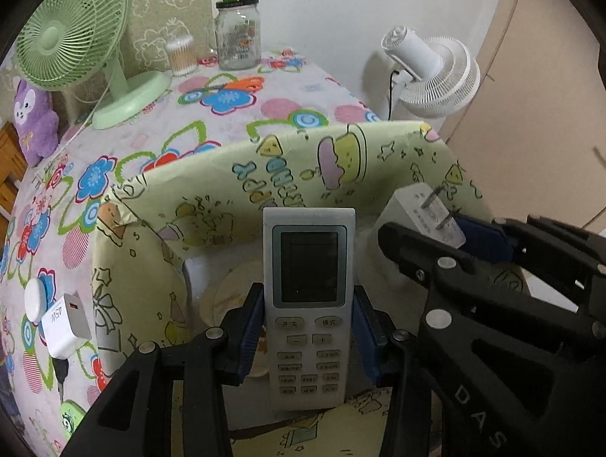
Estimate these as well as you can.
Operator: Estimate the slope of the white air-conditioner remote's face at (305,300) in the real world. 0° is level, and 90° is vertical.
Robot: 28°
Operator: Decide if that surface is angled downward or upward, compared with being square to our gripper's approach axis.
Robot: Up
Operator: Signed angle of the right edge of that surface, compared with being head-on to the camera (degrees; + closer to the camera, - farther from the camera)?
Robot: -4
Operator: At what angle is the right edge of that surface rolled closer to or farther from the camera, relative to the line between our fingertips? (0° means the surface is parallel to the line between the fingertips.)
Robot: 3° farther
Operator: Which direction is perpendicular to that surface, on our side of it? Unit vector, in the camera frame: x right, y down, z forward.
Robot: (0.05, 0.01, -1.00)
